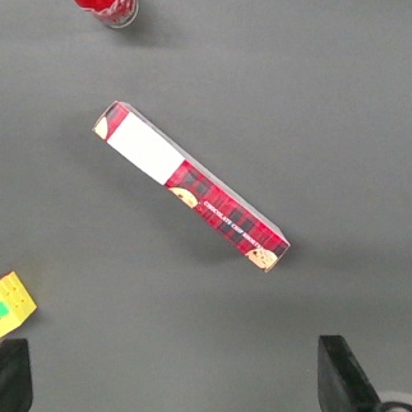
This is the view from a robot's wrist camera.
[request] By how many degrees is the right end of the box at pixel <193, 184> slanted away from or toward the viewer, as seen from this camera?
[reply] Away from the viewer by 1°.
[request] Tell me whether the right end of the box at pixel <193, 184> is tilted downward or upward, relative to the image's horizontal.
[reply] Downward.
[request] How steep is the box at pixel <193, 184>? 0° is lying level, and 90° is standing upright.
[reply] 3°.
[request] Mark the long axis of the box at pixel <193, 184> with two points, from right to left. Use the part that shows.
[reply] <281, 256> and <105, 112>
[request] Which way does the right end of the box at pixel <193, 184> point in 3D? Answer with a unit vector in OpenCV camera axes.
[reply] x=0.77, y=0.63, z=0.06
